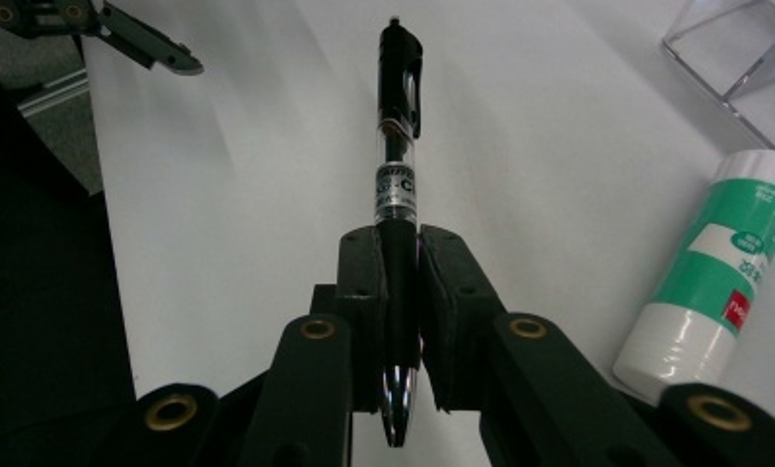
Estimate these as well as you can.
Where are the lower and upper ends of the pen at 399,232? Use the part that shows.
401,446 and 397,18

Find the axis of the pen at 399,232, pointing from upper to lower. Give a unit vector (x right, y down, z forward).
x=-0.01, y=0.87, z=-0.49

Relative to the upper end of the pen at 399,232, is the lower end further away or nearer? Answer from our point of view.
nearer

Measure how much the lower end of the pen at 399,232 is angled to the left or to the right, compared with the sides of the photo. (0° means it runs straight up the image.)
0 deg

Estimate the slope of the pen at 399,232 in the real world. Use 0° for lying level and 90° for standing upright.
6 deg

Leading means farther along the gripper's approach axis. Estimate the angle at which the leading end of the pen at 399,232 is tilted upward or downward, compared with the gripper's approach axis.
up by 43 deg

